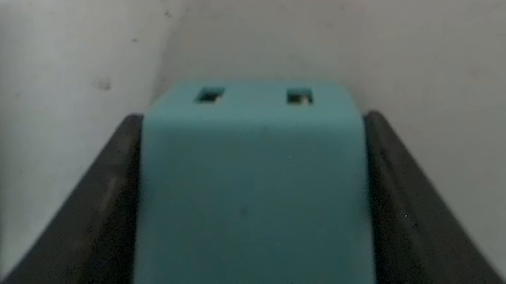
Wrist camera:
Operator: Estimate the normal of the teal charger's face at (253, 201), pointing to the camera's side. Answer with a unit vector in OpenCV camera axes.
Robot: (-0.01, 0.26, -0.96)
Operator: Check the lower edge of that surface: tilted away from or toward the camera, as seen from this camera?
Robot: Away from the camera
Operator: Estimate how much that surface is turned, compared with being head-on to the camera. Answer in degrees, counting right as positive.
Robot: -1
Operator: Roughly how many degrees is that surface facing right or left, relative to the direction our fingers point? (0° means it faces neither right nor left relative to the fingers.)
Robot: Left by 2°
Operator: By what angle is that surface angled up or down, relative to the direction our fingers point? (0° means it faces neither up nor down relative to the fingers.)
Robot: Up by 40°
